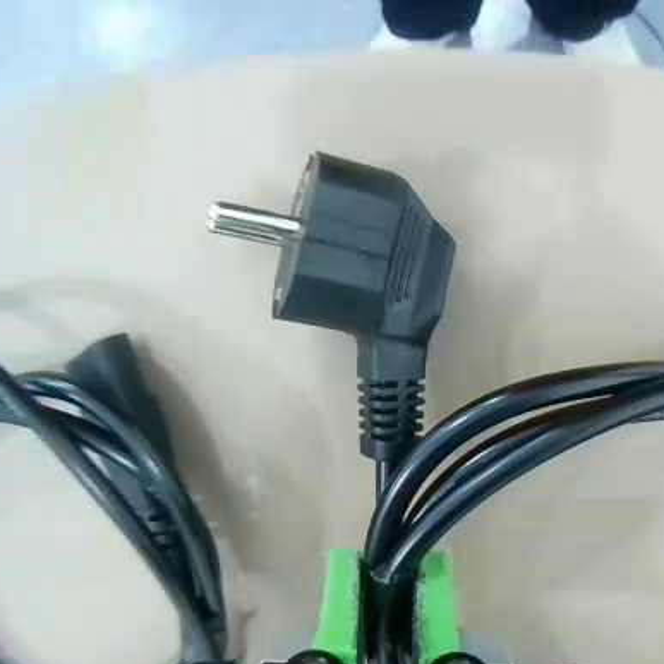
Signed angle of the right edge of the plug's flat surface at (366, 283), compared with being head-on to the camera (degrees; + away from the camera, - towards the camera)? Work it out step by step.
Normal (right, down, forward): x=0.06, y=0.24, z=-0.97
Result: 6
